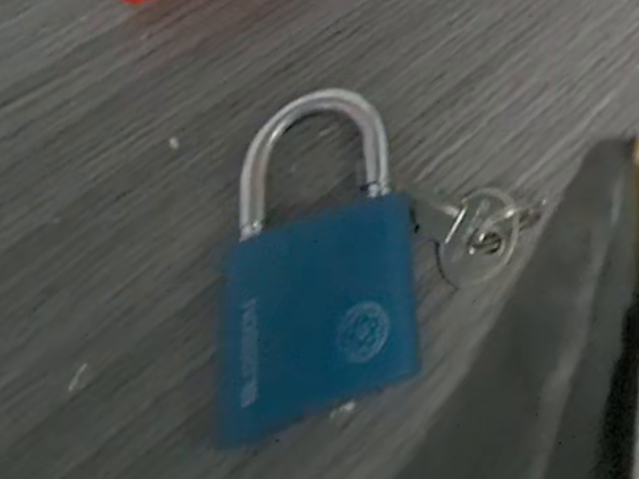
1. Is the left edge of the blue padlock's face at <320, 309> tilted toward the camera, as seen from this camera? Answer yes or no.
no
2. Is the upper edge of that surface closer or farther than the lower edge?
farther
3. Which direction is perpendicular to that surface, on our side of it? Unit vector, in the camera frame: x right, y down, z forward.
(-0.18, -0.21, -0.96)
